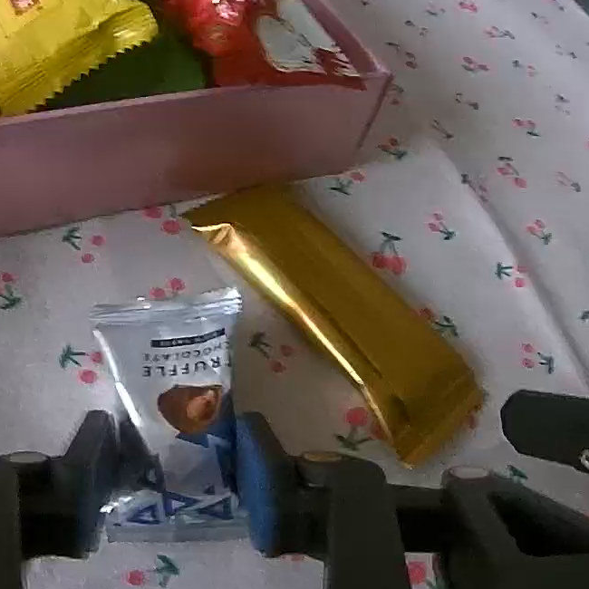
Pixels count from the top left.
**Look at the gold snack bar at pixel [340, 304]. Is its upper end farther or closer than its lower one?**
farther

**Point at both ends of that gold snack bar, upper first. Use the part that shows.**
[218, 181] and [459, 429]

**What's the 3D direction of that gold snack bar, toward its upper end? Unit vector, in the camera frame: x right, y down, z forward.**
(-0.67, -0.69, 0.27)

